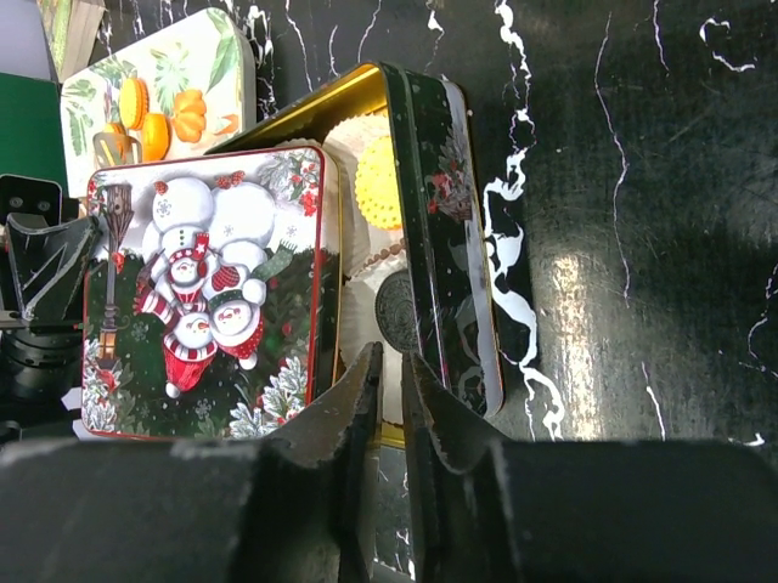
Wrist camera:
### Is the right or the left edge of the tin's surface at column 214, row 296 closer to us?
right

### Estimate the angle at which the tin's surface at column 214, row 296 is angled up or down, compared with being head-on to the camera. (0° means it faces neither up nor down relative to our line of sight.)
up by 4 degrees

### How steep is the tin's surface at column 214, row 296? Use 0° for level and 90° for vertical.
26 degrees

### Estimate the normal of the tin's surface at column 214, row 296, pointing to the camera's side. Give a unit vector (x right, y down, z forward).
(-0.32, -0.06, -0.95)

